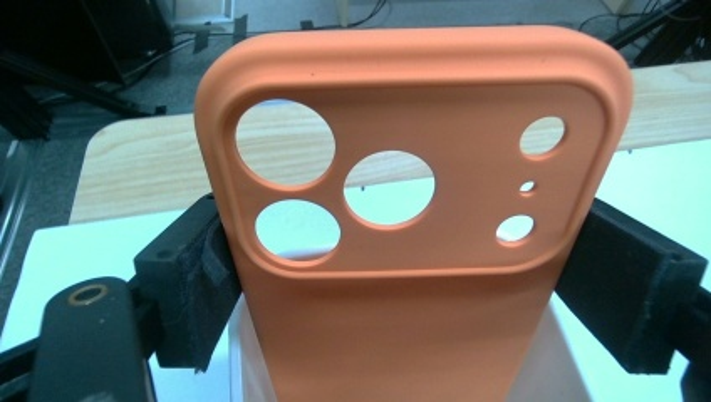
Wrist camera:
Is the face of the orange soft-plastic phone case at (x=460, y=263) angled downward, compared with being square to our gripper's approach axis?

Yes

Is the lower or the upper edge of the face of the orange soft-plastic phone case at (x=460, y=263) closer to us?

The upper edge

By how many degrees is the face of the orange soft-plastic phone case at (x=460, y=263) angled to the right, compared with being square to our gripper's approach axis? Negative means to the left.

0

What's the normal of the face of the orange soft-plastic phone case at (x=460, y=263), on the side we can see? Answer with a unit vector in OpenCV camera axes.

(0.00, 0.53, -0.85)

